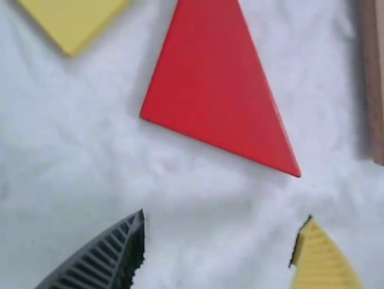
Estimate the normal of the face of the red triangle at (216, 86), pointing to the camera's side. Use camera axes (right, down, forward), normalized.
x=0.06, y=0.16, z=-0.99
